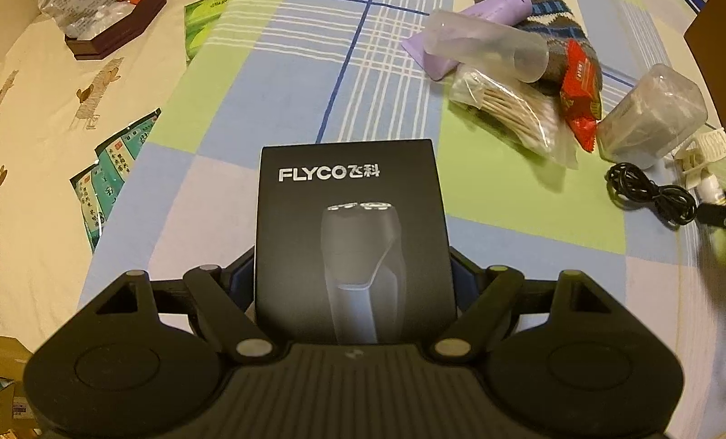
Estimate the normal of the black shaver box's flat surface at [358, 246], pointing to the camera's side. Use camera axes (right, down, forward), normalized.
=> x=0.00, y=-0.36, z=-0.93
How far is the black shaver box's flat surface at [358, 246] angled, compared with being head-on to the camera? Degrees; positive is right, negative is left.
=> 0
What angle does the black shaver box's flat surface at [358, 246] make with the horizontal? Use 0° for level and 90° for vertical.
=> 5°
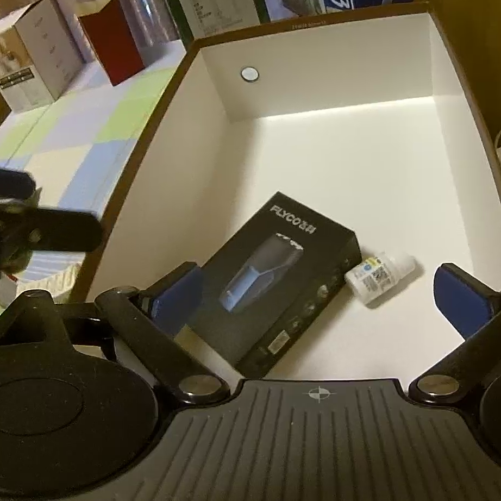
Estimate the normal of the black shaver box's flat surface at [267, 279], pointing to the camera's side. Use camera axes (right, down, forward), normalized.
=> x=-0.30, y=-0.54, z=-0.79
